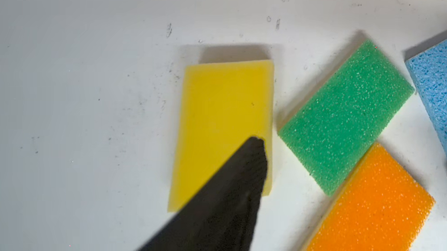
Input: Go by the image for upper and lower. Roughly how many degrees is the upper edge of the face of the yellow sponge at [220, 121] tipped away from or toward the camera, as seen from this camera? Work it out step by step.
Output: Normal (right, down, forward): x=-0.19, y=0.00, z=-0.98
Result: Away by 1°.
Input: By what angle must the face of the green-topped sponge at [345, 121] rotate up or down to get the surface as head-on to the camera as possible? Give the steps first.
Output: Normal (right, down, forward): x=-0.19, y=0.00, z=-0.98
Result: Turn it up by 1°.
